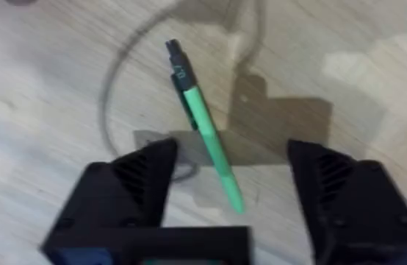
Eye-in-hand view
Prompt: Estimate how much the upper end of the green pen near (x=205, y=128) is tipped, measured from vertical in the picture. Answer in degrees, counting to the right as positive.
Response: -24

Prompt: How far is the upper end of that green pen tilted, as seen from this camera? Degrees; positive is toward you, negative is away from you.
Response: 24

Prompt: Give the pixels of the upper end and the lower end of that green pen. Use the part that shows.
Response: (x=166, y=41) and (x=242, y=212)

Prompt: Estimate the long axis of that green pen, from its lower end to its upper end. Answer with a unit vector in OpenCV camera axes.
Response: (-0.38, -0.85, -0.37)

